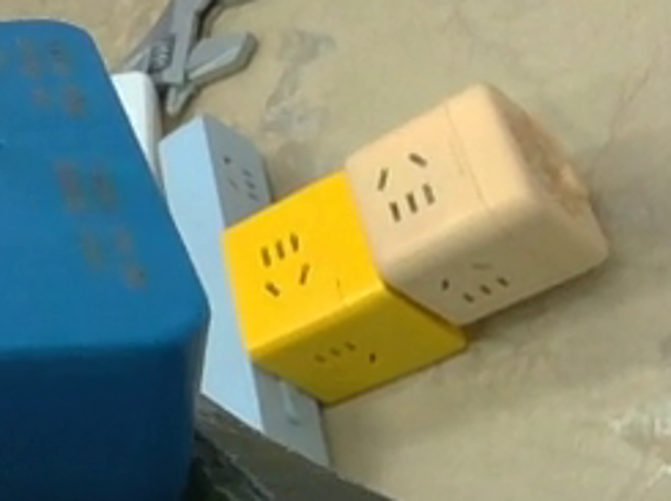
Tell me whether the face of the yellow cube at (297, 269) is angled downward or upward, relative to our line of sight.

Up.

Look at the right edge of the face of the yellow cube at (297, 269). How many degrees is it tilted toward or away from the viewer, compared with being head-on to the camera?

Toward by 35°.

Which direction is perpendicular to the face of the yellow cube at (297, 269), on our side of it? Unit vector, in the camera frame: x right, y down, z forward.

(-0.52, -0.33, -0.78)

